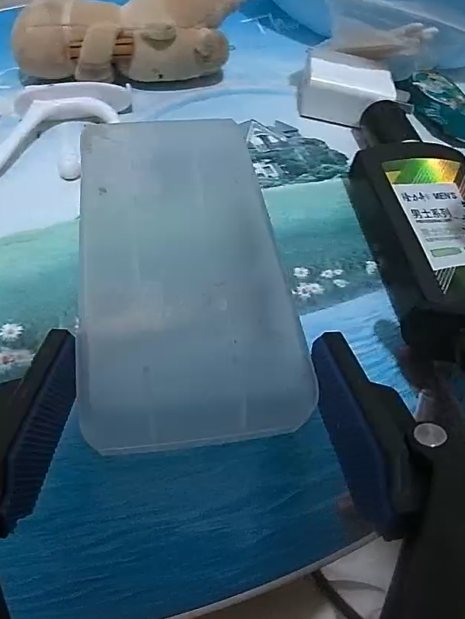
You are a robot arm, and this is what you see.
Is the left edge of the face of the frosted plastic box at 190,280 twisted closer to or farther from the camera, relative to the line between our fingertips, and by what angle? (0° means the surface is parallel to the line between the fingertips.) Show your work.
Normal (right, down, forward): [0.16, -0.52, -0.84]
Line between the fingertips: [1.00, 0.00, 0.10]
Result: Closer by 5 degrees.

